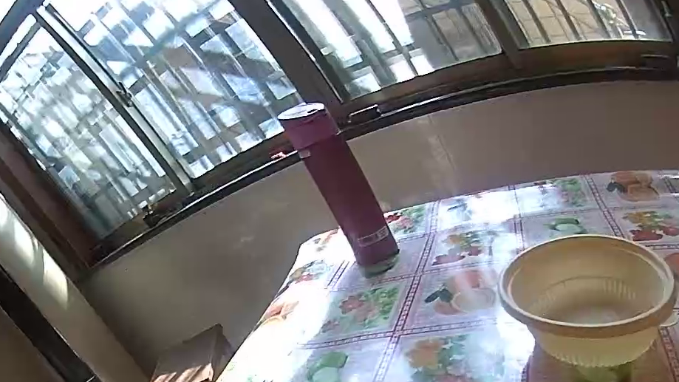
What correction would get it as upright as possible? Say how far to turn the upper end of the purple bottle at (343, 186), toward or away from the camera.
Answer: 0°
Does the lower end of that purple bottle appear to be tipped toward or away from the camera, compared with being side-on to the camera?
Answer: Away
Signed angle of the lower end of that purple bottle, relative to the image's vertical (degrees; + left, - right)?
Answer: -28
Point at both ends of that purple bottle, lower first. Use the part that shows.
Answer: (384, 270) and (297, 105)
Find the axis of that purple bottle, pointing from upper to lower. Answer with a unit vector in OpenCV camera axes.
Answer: [0.42, 0.89, 0.18]
